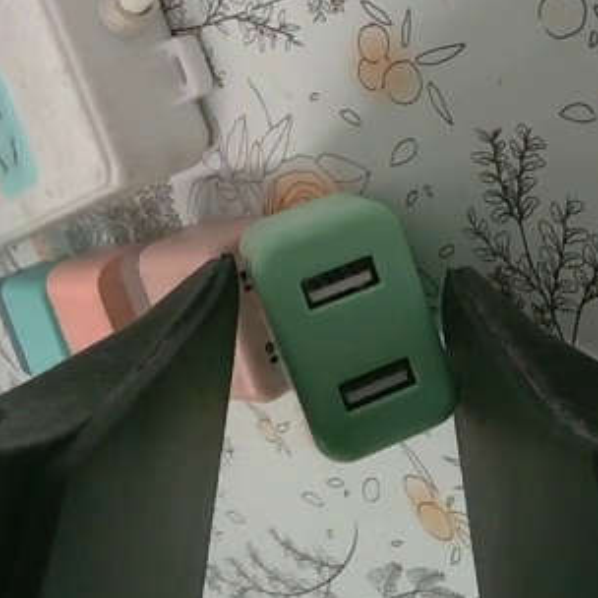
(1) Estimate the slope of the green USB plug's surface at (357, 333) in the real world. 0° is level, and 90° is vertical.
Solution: 53°
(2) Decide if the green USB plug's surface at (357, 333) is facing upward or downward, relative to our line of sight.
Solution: downward
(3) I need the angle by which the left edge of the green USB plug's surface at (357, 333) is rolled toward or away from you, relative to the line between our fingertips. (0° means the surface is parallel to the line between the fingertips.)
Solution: 5° toward me
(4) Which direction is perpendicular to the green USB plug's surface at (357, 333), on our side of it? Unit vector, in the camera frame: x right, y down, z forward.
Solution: x=0.01, y=0.19, z=-0.98
